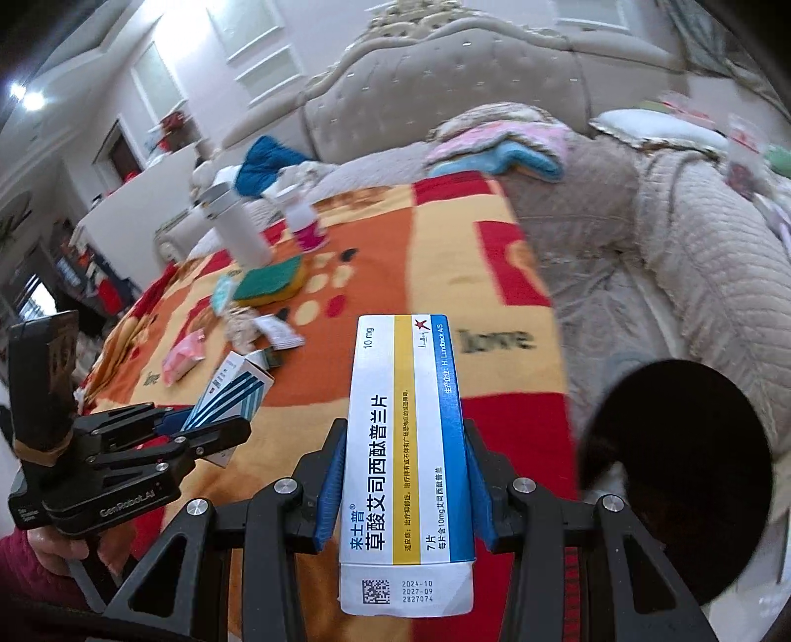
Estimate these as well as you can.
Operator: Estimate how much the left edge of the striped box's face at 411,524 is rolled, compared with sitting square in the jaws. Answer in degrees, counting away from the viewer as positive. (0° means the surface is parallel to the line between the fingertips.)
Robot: 3
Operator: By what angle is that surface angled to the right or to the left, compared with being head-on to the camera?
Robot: 0 degrees
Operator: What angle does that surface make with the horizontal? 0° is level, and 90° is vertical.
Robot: 15 degrees
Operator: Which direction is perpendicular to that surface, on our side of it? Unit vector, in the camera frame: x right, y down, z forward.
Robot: (-0.05, -0.70, -0.71)
